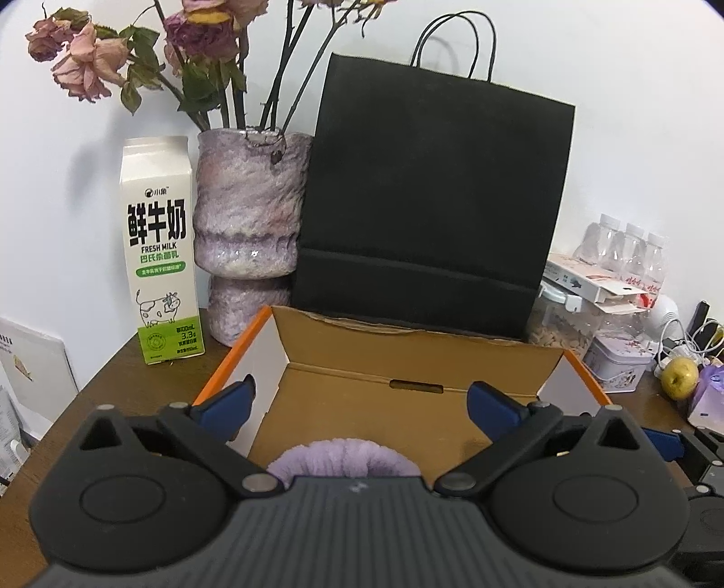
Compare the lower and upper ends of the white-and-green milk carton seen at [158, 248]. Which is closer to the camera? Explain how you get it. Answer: Ends: lower [176, 359]; upper [154, 136]
Axis, upper to lower (right, down, forward): (-0.07, 0.92, 0.38)
Result: the upper end
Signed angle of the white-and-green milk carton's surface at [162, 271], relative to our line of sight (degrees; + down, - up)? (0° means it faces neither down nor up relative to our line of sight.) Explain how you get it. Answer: Normal (right, down, forward): (0.57, 0.38, -0.73)
Result: 18
